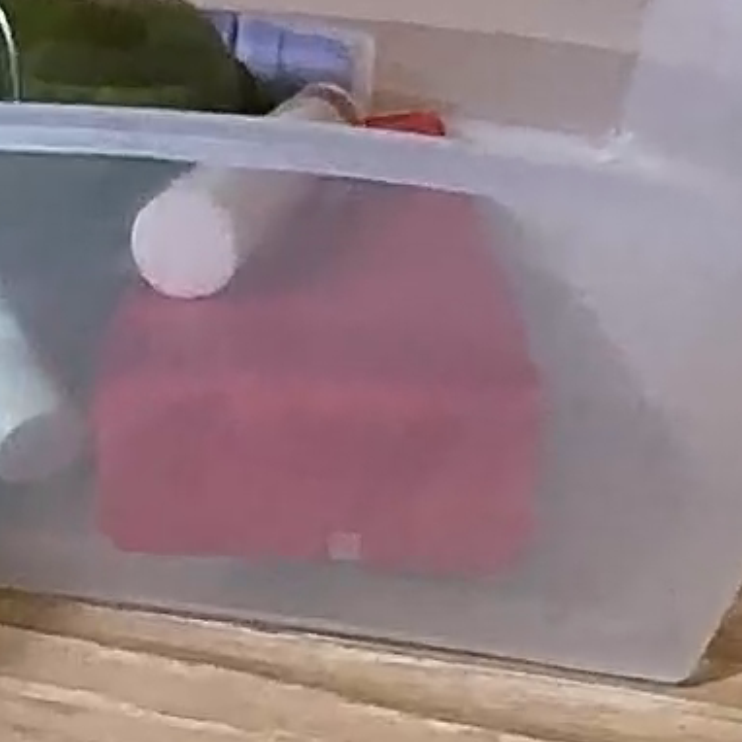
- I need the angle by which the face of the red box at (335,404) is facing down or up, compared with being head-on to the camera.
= 45° down.
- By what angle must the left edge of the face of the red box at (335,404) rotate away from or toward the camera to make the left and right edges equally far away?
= Turn it 10° toward the camera.
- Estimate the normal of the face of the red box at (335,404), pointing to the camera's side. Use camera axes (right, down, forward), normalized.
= x=-0.10, y=0.68, z=-0.73
